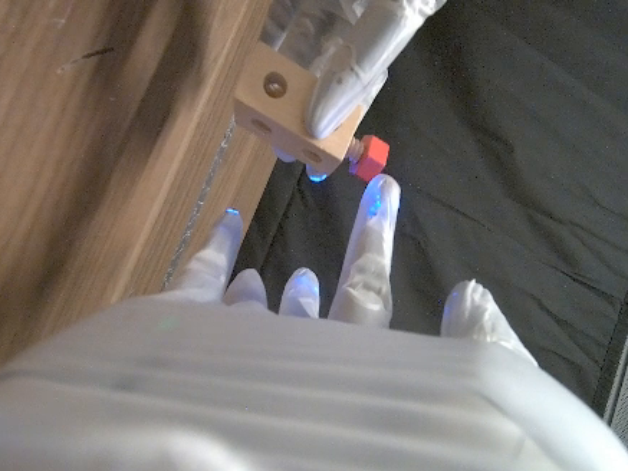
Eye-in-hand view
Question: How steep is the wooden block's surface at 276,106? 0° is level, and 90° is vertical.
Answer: 85 degrees

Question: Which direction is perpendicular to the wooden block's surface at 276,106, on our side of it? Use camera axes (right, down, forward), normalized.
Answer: x=0.06, y=-0.01, z=-1.00

